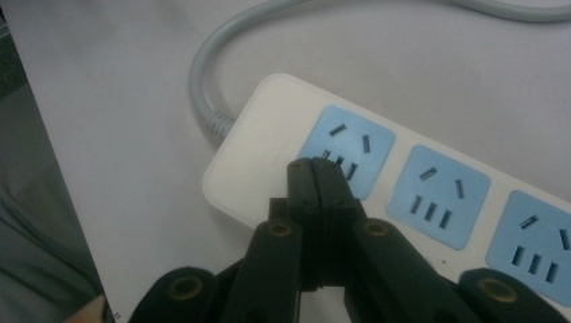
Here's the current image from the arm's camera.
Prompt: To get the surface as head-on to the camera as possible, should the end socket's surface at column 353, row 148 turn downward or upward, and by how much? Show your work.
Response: Normal (right, down, forward): (-0.07, -0.24, -0.97)
Result: turn it down by 17 degrees

